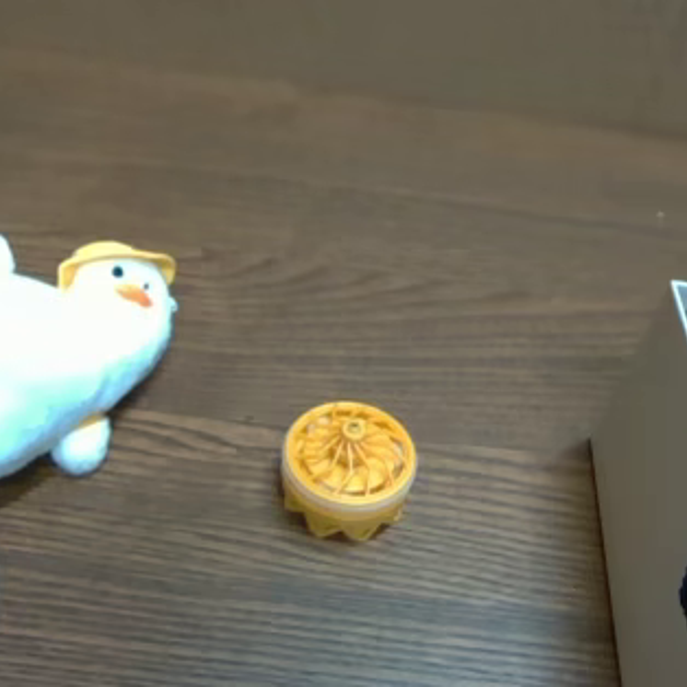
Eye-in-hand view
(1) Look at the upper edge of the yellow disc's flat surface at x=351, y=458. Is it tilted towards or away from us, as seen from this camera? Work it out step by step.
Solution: Normal (right, down, forward): (0.12, -0.75, -0.65)
Result: Away
